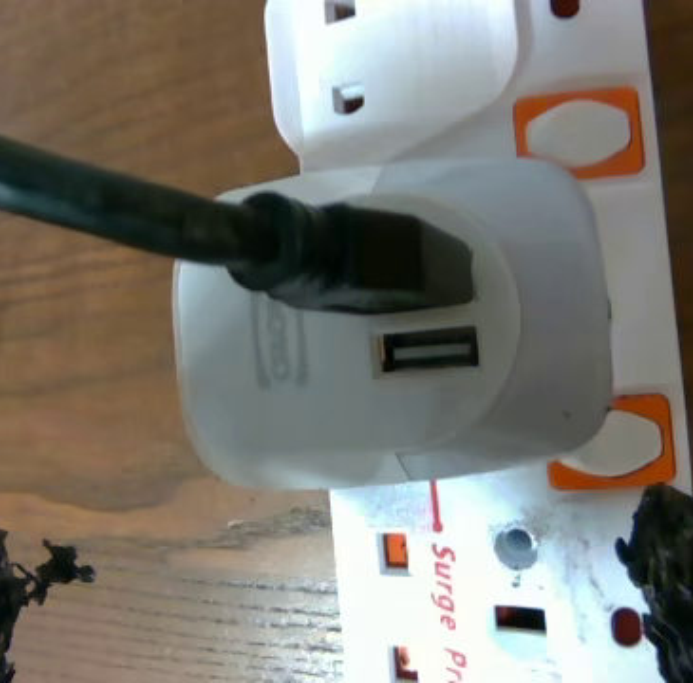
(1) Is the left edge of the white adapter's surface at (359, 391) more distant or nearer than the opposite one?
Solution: more distant
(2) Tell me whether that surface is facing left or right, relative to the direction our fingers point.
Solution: left
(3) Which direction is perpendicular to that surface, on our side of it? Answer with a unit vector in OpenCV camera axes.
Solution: [-0.36, 0.04, -0.93]
